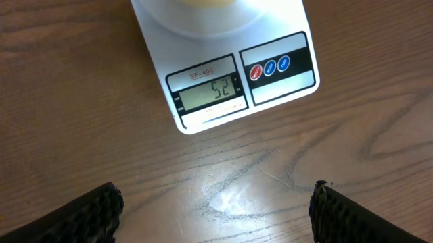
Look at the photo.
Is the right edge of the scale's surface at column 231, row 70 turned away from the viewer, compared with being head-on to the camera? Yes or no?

yes

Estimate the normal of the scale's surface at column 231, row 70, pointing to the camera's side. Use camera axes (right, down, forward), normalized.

(0.11, 0.19, -0.98)

